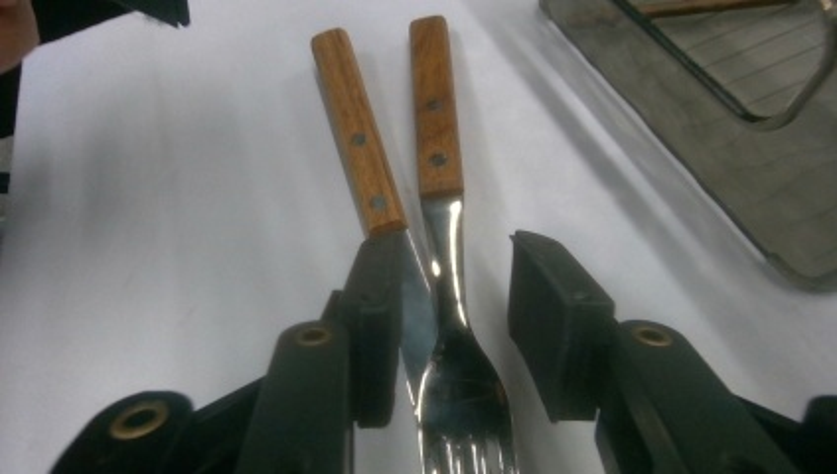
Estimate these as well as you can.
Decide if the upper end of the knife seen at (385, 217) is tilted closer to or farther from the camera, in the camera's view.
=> Farther.
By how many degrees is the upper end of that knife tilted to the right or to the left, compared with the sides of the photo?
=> Left by 19 deg.
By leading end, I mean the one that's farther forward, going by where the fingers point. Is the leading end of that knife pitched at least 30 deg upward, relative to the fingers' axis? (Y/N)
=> Y
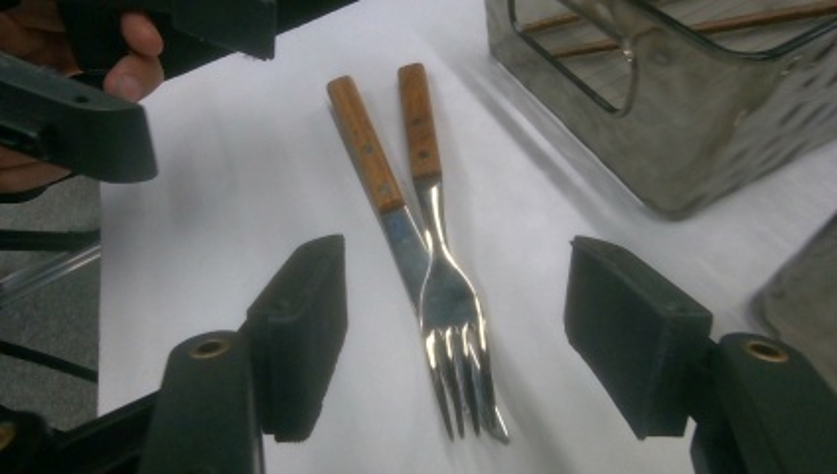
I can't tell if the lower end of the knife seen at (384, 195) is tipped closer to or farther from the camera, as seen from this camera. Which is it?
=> Closer.
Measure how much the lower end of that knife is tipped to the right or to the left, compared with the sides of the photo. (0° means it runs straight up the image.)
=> Right by 24 deg.
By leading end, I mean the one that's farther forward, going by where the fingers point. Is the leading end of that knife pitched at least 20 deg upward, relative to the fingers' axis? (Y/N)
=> Y
